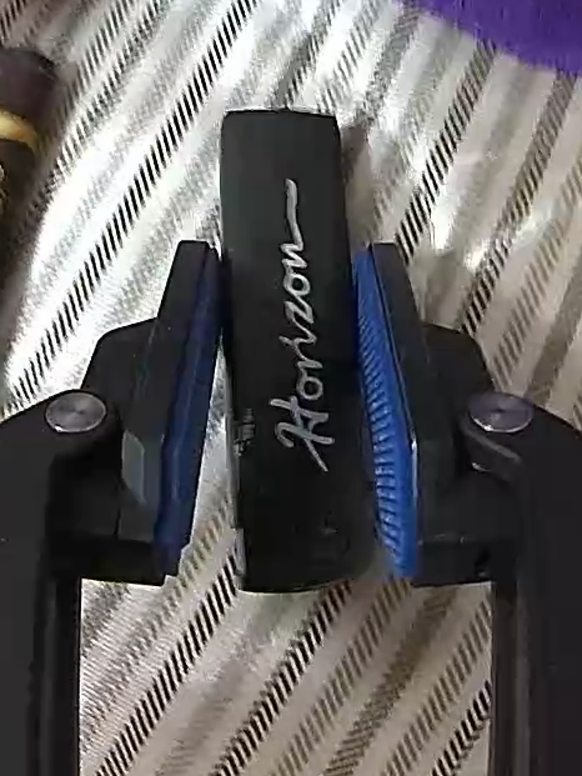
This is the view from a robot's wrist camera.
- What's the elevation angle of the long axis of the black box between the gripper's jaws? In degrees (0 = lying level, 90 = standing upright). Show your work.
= Ends: upper (277, 109); lower (311, 588)
Axis, lower to upper (right, down, forward): (-0.07, -0.99, 0.11)
Up: (-0.11, -0.06, -0.99)
Result: 2°.
